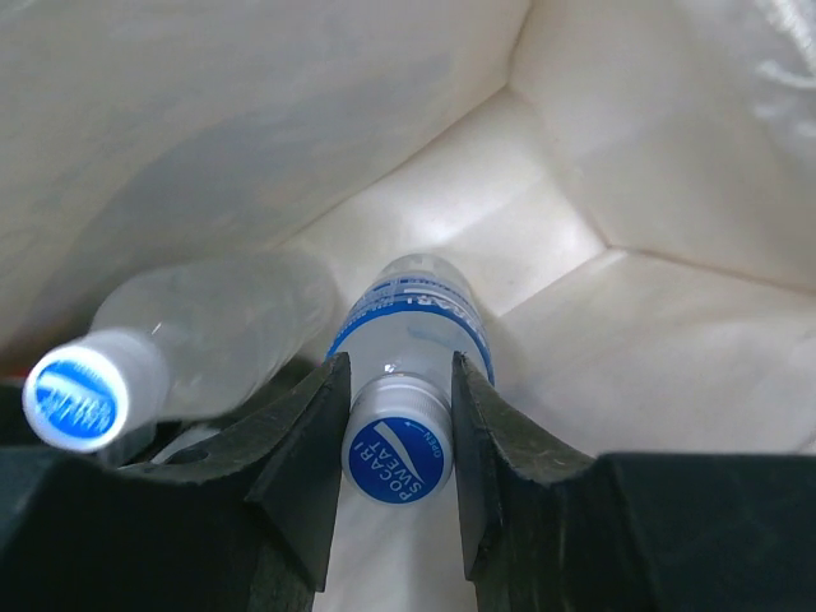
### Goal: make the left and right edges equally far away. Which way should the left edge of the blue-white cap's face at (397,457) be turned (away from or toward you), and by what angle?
Turn it toward me by 5°

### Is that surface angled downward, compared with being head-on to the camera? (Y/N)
Y

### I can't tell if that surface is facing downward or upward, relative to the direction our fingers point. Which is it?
Up

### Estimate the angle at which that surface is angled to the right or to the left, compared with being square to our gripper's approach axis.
Left by 2°

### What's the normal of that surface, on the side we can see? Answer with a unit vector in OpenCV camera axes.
(-0.06, 0.22, -0.97)

